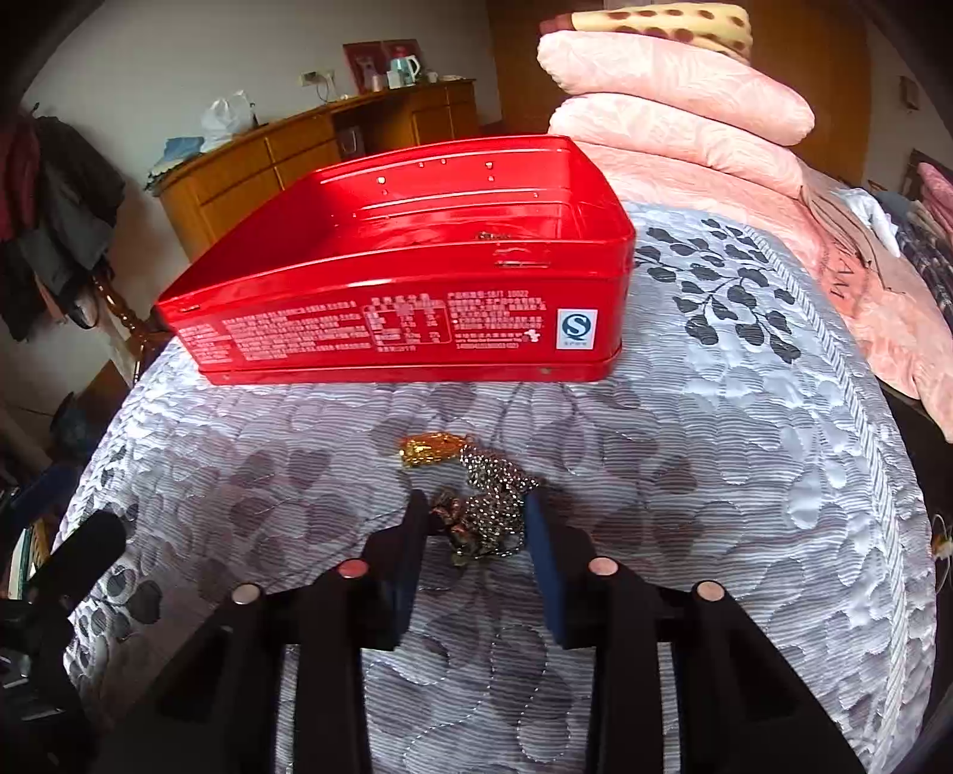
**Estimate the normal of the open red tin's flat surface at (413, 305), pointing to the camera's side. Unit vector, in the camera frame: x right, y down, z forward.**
x=-0.10, y=0.74, z=-0.66

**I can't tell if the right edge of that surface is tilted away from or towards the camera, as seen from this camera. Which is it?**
Towards

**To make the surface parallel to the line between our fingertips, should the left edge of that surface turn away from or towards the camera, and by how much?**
Turn it towards the camera by 6°

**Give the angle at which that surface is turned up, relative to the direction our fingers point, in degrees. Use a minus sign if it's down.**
-36

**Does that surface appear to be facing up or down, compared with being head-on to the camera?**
Down

